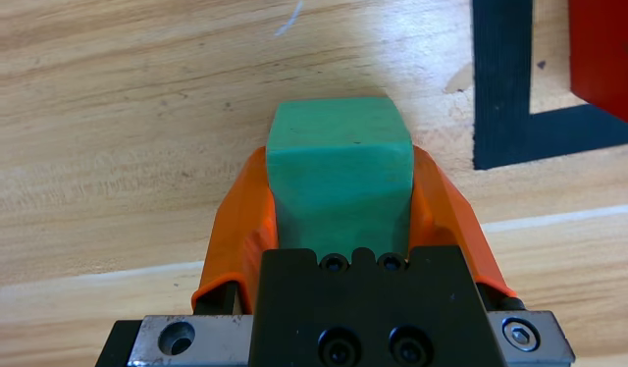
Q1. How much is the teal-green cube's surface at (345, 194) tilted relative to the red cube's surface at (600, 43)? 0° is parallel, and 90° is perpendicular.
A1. 88 degrees.

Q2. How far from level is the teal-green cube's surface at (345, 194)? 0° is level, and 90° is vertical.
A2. 1 degree.

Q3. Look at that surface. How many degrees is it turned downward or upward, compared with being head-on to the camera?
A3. Downward by 33 degrees.

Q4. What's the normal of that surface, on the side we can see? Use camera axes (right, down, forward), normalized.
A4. [-0.02, 0.52, -0.85]

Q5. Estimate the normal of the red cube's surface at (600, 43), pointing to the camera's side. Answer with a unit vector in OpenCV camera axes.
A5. [-0.96, 0.20, 0.19]

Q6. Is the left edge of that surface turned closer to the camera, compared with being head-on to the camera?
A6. No.

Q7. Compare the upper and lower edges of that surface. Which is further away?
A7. The lower edge.

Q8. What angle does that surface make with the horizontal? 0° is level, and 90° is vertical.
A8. 89 degrees.

